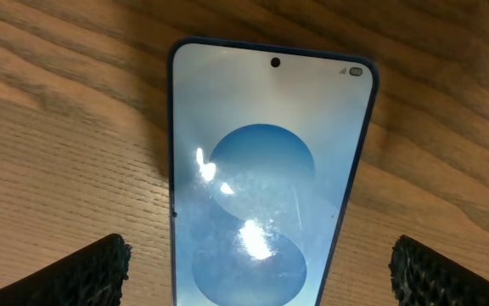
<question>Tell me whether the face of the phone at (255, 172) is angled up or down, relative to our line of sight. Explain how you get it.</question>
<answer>Normal (right, down, forward): [-0.05, 0.39, -0.92]
Result: Down.</answer>
